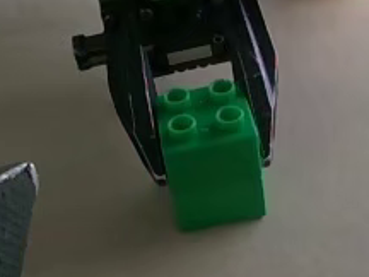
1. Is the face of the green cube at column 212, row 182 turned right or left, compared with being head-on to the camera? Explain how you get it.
Normal (right, down, forward): (0.10, 0.57, -0.82)
Result: Right.
